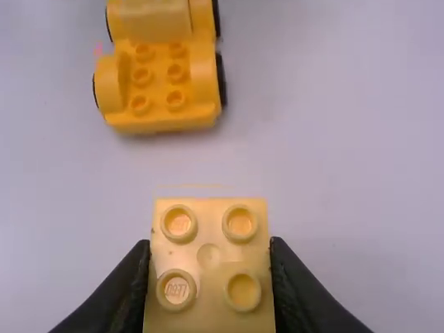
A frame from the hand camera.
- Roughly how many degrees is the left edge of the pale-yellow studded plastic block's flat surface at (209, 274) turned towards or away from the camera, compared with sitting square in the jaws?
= 1 degree away from the camera.
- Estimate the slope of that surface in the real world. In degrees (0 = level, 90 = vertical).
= 5 degrees.
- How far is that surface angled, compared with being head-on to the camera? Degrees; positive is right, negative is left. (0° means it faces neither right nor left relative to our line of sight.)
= -2
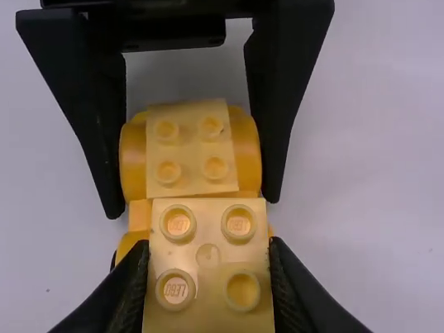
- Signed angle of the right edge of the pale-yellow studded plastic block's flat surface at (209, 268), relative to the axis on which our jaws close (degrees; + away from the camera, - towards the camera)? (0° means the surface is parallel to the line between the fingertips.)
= -1
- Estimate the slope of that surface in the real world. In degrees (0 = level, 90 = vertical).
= 7 degrees.
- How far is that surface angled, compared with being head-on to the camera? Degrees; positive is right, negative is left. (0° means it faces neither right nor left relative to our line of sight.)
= -2
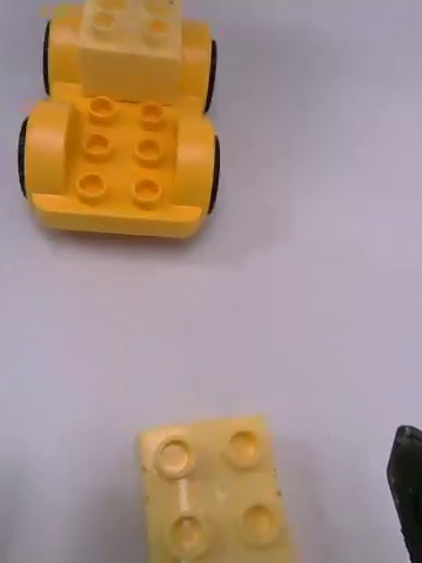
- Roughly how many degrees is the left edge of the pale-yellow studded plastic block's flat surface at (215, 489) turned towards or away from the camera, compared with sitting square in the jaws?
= 11 degrees towards the camera.
